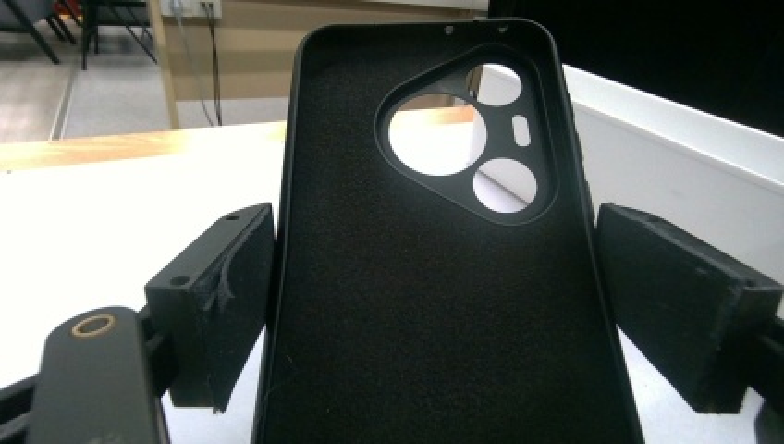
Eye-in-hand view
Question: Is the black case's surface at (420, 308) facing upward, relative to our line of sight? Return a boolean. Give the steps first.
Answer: Normal (right, down, forward): x=0.00, y=-0.42, z=-0.91
Result: true

